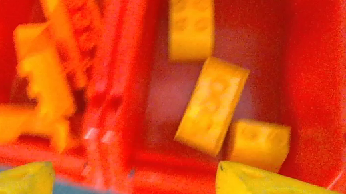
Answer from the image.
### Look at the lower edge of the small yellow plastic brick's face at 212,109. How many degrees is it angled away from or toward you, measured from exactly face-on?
toward by 6°

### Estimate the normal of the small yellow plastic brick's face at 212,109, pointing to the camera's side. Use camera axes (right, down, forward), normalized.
x=-0.05, y=-0.15, z=-0.99

